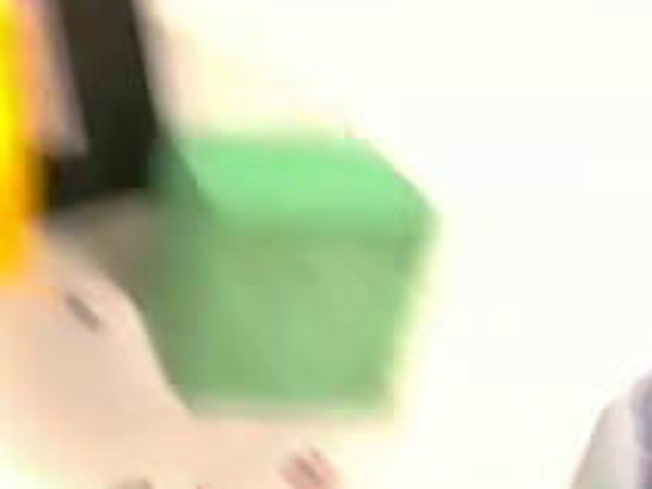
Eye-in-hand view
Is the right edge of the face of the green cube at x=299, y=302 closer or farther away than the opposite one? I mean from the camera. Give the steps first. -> Normal (right, down, forward): (0.27, 0.41, -0.87)
Result: Farther away
